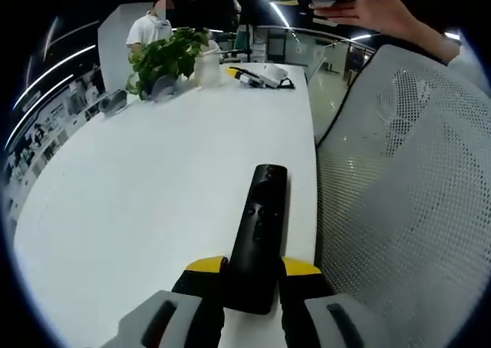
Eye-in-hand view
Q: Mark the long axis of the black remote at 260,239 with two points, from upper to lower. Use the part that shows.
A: 270,164 and 247,312
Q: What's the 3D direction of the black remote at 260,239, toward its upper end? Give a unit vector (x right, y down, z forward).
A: [0.19, -0.79, 0.59]
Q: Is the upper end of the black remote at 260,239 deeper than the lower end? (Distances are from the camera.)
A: yes
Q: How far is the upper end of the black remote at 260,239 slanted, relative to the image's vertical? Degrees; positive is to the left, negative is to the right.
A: -9
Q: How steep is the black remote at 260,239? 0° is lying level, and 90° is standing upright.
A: 7 degrees
